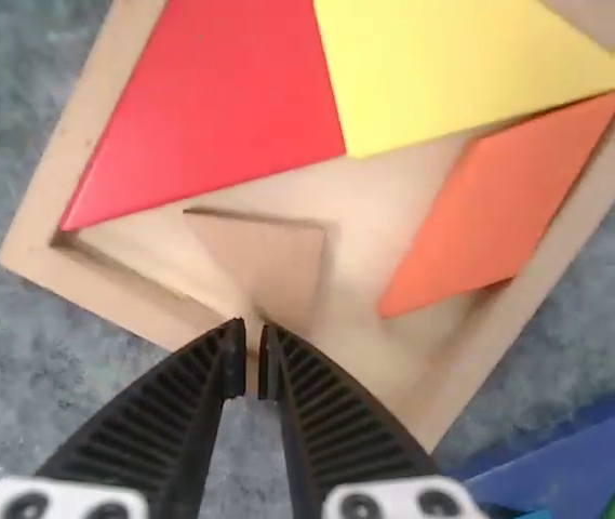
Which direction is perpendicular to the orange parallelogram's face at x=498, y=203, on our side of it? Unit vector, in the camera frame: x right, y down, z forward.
(0.10, 0.25, -0.96)
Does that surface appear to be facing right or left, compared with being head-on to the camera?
right
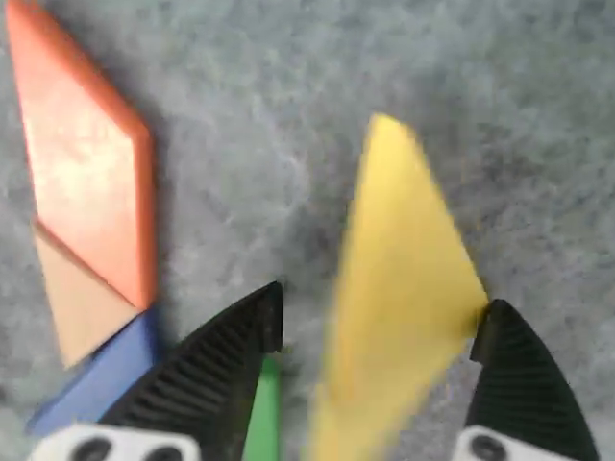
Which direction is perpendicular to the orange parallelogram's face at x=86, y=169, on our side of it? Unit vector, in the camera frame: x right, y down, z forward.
(-0.12, 0.45, -0.88)
